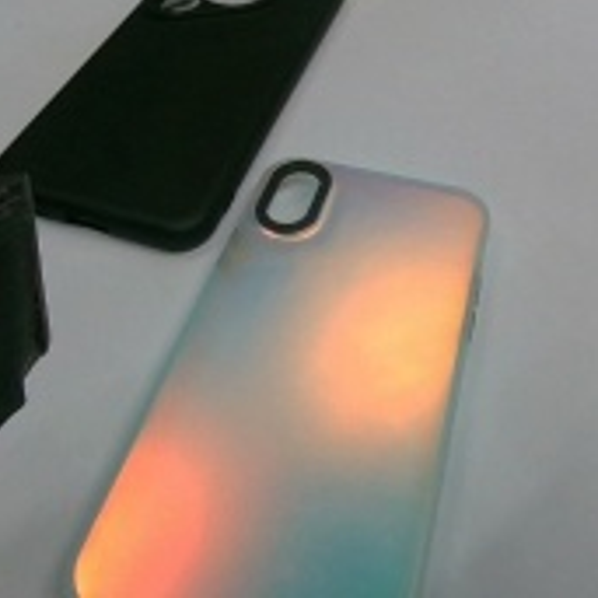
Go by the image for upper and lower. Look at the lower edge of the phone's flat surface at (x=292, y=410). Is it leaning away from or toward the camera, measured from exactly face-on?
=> toward
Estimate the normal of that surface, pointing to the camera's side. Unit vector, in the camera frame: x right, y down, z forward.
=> [0.00, -0.56, -0.83]
